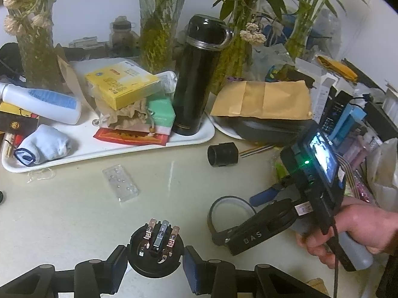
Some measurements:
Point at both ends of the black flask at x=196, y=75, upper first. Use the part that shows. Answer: x=210, y=16 and x=181, y=135
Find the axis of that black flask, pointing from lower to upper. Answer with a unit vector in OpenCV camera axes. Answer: [0.25, -0.70, -0.67]
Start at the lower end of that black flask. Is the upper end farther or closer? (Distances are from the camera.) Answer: Closer.
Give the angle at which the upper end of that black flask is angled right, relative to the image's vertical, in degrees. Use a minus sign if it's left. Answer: 14
